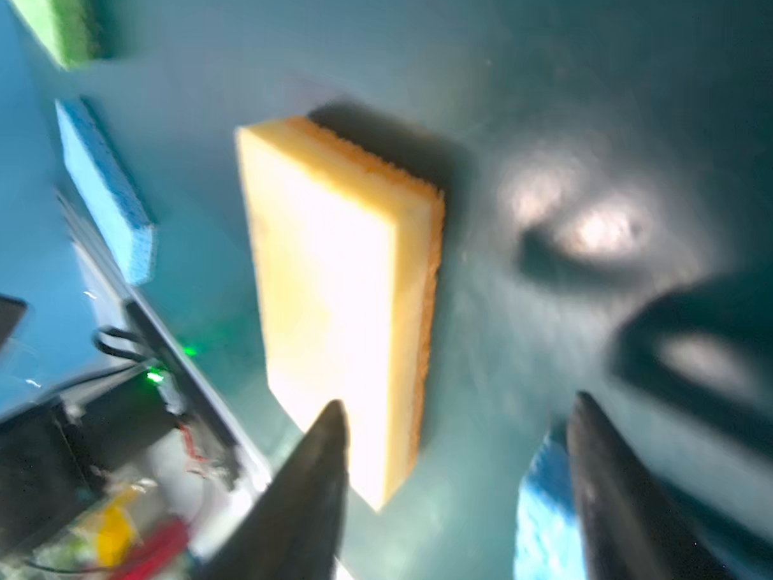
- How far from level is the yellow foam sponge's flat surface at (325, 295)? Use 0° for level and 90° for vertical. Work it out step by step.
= Normal (right, down, forward): [-0.70, 0.47, -0.54]
Up: [-0.70, 0.46, -0.54]
Result: 1 degree
